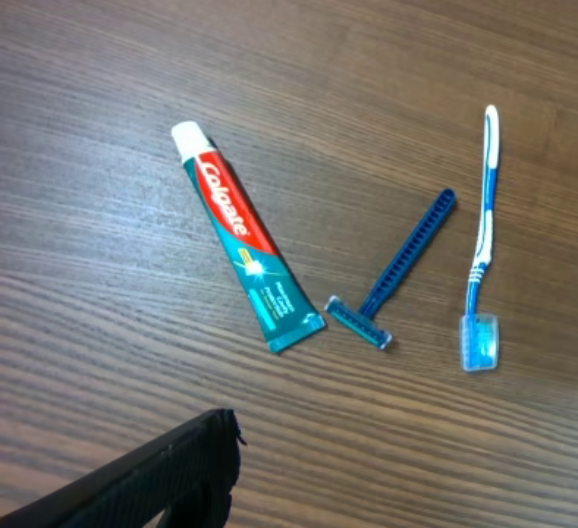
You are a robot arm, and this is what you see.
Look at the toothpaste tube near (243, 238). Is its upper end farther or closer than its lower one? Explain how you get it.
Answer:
Ends: upper (181, 123); lower (298, 341)
Axis, lower to upper (right, down, forward): [-0.44, -0.89, 0.13]
Result: farther
